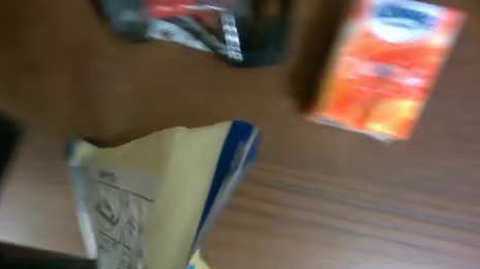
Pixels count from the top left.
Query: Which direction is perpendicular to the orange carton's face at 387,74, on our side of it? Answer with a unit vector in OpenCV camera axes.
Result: [-0.09, 0.17, -0.98]
